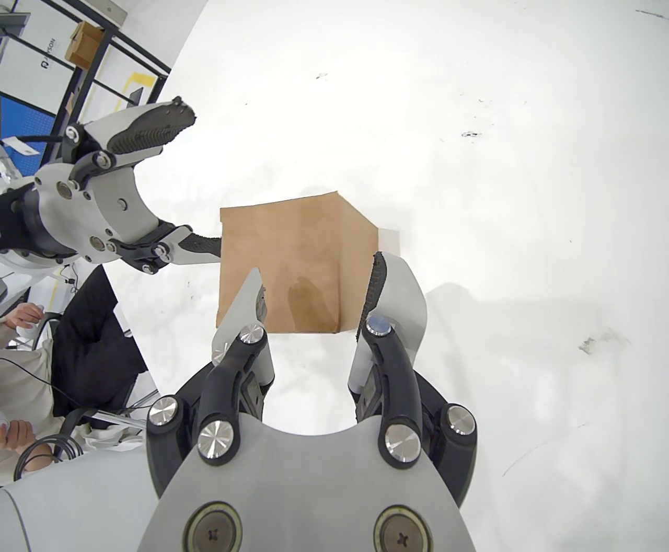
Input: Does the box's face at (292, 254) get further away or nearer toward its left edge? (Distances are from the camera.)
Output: Further away.
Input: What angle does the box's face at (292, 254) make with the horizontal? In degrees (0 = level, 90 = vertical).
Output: 13°.
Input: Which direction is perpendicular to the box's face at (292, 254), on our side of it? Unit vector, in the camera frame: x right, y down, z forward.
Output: [-0.27, -0.06, -0.96]
